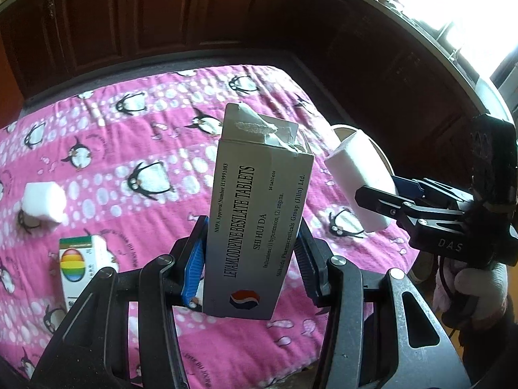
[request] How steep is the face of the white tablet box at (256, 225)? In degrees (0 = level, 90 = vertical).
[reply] 40 deg.
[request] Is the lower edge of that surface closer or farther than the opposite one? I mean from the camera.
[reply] Farther.
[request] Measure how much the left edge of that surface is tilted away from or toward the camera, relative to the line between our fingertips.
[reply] 0 deg.
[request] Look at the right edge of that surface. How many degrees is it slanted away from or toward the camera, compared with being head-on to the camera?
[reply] Away from the camera by 2 deg.
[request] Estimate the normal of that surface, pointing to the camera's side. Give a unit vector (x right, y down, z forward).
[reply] x=0.04, y=0.27, z=-0.96
